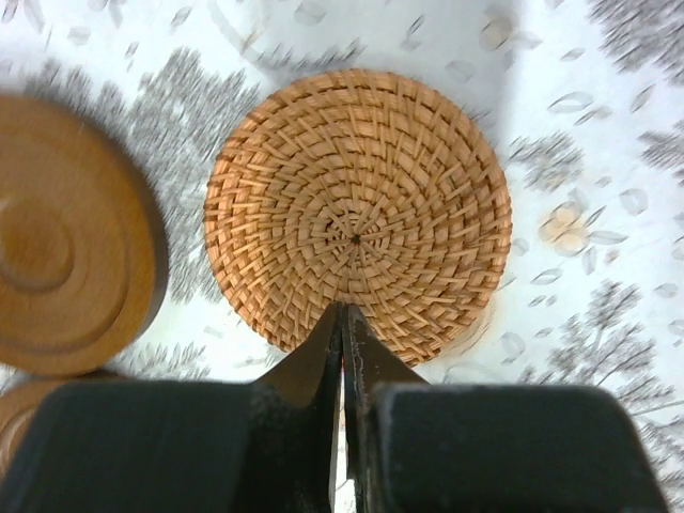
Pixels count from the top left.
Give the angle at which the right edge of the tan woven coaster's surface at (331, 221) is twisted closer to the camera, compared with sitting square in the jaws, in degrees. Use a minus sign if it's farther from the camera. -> 7
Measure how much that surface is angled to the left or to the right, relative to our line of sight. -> Left by 10 degrees.
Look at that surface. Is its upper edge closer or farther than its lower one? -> Closer.
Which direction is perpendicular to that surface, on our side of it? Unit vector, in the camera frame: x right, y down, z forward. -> x=-0.15, y=0.26, z=-0.96
